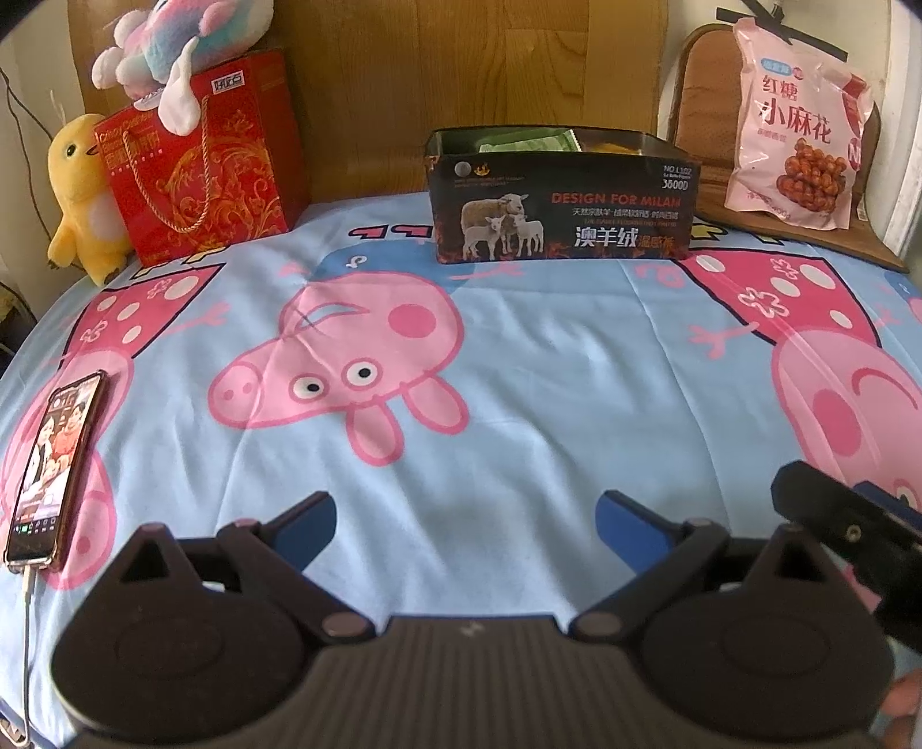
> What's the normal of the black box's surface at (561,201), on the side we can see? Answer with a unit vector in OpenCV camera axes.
[0.01, 0.66, -0.75]
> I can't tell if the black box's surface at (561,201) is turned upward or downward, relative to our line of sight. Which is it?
down
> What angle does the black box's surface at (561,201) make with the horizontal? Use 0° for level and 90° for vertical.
87°
